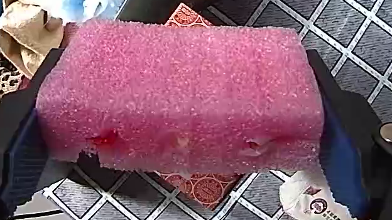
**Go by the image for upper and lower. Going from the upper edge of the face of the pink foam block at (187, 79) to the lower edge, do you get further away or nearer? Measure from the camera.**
Nearer.

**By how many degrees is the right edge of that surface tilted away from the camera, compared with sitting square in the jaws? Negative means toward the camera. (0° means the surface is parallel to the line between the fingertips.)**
0

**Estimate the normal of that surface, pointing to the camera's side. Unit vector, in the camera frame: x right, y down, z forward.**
(0.03, -0.69, -0.73)

